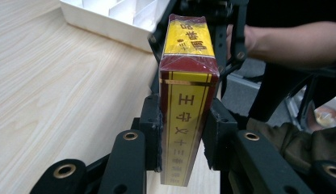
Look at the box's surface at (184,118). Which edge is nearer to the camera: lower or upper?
Upper
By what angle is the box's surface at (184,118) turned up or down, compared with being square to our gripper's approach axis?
18 degrees down
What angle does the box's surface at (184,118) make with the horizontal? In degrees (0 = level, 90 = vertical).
79 degrees
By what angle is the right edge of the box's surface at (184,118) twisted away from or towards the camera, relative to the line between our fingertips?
4 degrees towards
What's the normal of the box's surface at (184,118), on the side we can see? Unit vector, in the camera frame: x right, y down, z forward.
x=-0.06, y=0.58, z=-0.81
